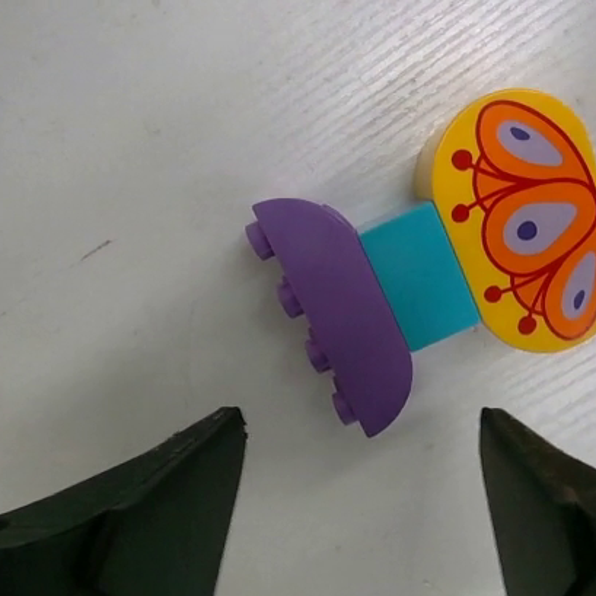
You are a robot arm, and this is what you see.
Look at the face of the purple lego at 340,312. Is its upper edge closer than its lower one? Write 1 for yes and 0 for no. 1
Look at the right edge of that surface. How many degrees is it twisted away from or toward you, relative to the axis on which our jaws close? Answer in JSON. {"direction": "away", "degrees": 3}
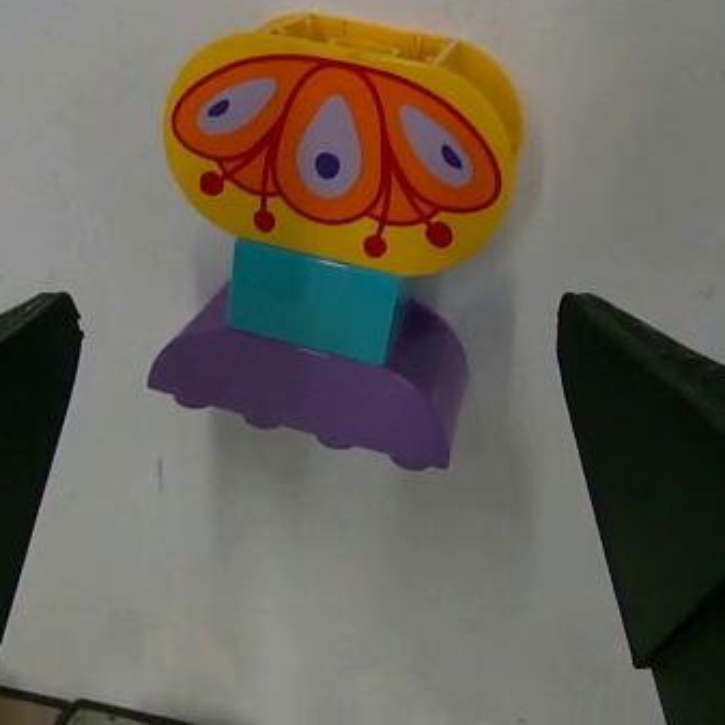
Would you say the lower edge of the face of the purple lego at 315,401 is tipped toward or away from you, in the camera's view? Away.
